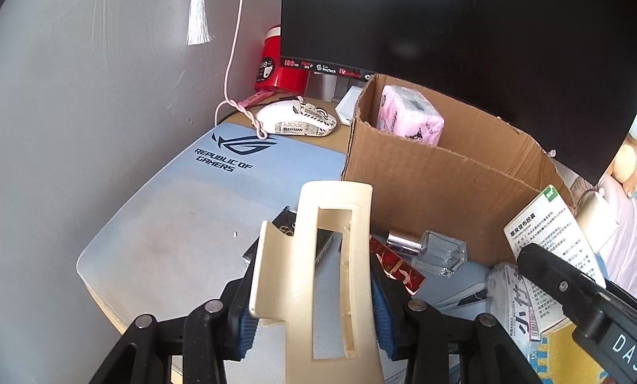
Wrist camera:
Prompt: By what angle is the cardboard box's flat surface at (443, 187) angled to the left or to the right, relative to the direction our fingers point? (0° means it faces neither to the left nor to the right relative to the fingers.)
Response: 23 degrees left

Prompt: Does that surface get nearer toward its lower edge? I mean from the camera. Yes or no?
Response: no

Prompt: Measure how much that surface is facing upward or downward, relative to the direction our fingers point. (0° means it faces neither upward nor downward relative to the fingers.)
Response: 29 degrees down

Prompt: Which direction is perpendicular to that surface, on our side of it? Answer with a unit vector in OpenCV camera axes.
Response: x=-0.33, y=0.65, z=-0.69

